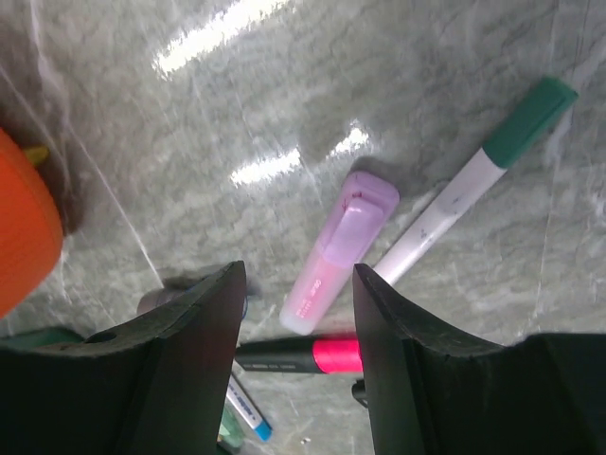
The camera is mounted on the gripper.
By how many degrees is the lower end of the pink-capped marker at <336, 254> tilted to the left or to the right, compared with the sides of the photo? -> 29° left
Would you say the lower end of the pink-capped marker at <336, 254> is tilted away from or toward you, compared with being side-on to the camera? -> away
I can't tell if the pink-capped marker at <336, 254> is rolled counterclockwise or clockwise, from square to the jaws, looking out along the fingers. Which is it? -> CW
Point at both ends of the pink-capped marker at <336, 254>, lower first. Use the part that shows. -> <293, 331> and <379, 177>
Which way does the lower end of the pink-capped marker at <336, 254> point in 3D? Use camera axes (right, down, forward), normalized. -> [-0.27, 0.66, 0.70]
